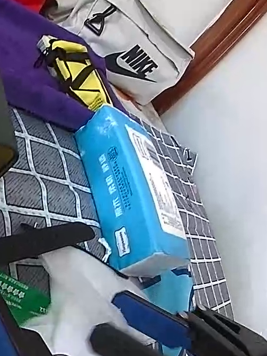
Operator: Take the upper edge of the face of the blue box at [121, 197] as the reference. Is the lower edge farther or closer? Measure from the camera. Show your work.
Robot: Normal (right, down, forward): x=-0.58, y=-0.20, z=-0.79
Result: closer
